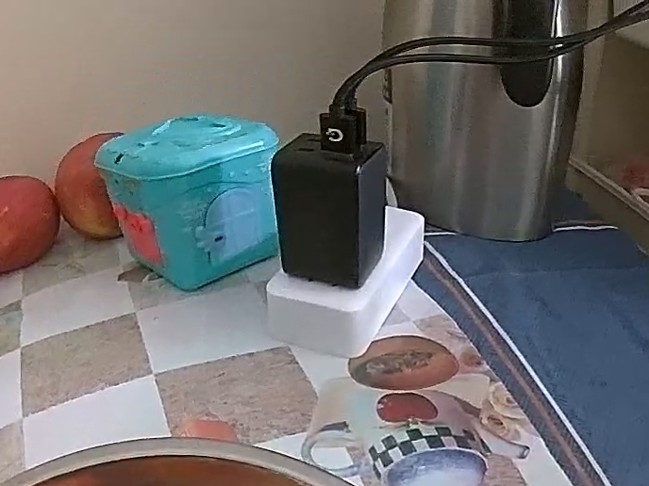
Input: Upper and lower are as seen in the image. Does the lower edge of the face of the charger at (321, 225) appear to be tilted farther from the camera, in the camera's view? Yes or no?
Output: yes
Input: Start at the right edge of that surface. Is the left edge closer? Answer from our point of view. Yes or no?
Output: no
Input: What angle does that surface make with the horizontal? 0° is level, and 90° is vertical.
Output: 89°
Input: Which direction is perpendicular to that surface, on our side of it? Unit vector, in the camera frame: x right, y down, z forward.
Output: [-0.31, 0.48, -0.82]
